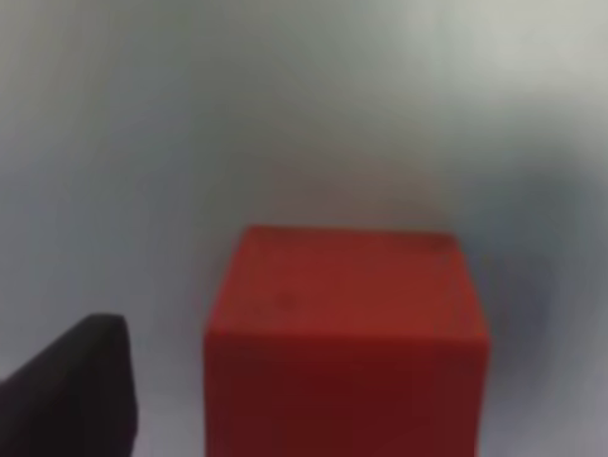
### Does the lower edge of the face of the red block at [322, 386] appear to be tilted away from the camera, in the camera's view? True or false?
true

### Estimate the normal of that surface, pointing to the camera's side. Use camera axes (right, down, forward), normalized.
x=-0.02, y=0.38, z=-0.93

